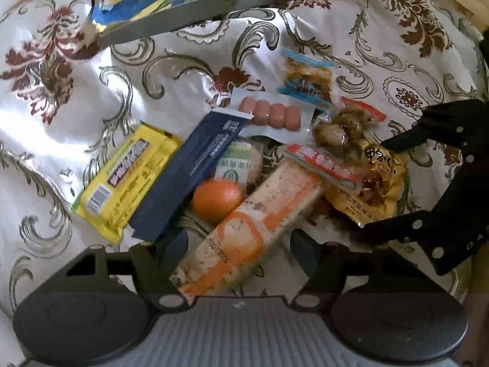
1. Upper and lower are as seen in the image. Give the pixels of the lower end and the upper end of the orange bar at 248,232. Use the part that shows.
184,296 and 309,165
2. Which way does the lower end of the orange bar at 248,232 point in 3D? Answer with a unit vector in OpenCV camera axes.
[-0.68, 0.68, -0.25]
